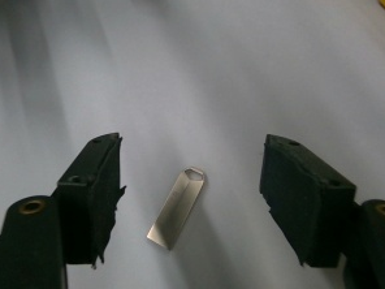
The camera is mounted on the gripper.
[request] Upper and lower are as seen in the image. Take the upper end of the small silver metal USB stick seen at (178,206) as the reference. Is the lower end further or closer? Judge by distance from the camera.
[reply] closer
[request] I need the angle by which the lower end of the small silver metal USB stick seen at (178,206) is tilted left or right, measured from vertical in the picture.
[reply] left by 25 degrees
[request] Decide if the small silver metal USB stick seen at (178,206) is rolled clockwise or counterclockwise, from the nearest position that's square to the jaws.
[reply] clockwise
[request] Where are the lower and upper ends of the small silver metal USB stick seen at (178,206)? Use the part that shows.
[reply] (160,246) and (196,168)
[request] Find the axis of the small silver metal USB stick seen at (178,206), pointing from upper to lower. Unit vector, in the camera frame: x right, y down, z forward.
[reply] x=-0.41, y=0.84, z=-0.36
